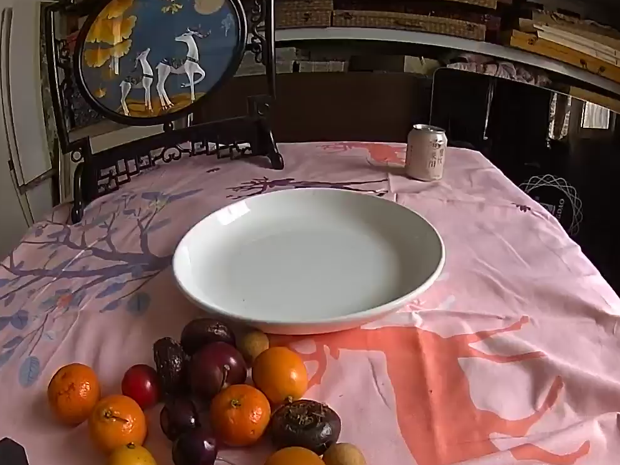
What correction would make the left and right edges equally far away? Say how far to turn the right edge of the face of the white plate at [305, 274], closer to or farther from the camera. Turn it farther from the camera by 4 degrees
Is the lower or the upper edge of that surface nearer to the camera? The lower edge
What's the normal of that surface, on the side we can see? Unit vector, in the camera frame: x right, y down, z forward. (-0.03, -0.88, -0.47)
